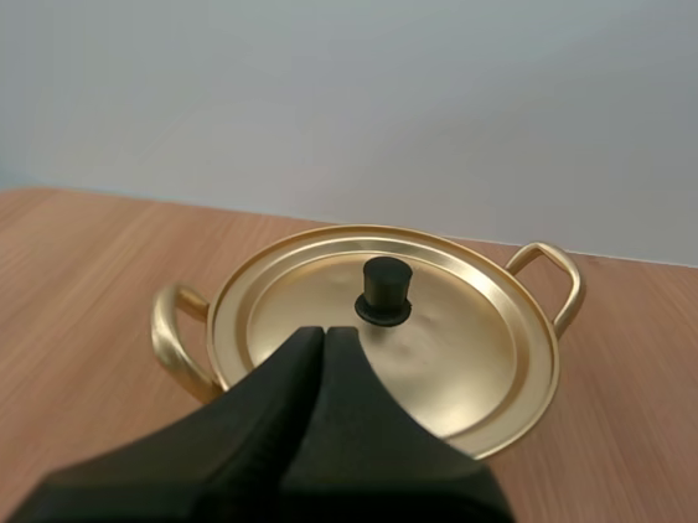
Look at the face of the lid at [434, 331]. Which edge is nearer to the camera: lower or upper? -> the lower edge
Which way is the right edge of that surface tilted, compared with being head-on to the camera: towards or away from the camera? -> away
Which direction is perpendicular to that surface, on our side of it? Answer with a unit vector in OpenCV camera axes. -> x=0.10, y=-0.83, z=-0.55
